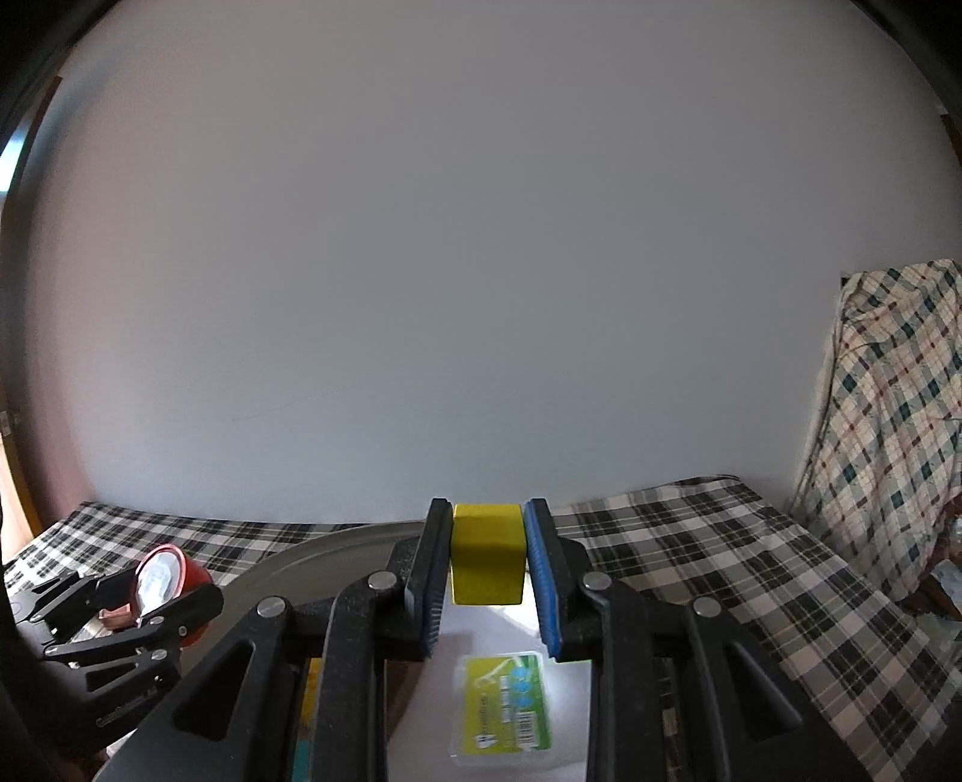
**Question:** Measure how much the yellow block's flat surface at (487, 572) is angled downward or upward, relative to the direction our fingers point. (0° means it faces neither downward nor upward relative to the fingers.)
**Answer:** 5° downward.

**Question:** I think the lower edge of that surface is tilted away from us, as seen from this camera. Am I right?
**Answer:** Yes.

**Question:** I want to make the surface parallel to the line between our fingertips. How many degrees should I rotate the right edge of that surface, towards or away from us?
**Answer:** Turn it 1° towards us.

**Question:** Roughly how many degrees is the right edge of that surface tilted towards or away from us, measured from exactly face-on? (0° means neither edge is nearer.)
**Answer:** 2° away from us.

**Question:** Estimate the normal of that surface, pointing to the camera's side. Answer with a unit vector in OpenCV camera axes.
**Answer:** x=0.01, y=0.27, z=-0.96

